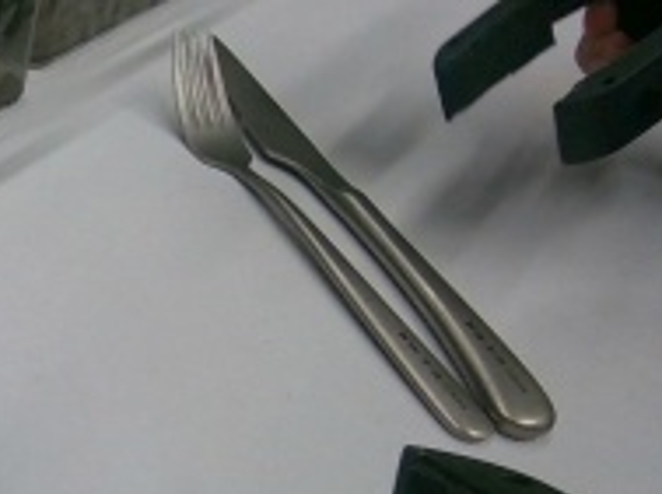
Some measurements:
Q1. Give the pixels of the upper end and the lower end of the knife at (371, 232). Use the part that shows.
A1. (205, 57) and (555, 426)

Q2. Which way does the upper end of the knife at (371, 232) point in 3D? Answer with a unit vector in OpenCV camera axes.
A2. x=-0.50, y=-0.62, z=0.61

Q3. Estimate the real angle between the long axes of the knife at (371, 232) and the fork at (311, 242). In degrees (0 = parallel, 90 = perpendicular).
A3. 1°

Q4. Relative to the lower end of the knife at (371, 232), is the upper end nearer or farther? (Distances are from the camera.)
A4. Farther

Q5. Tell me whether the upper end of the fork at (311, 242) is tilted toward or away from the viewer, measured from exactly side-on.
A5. Away

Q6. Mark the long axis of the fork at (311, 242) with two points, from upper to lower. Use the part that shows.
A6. (152, 59) and (481, 439)

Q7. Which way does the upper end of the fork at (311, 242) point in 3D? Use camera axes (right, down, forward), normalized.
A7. x=-0.51, y=-0.62, z=0.59

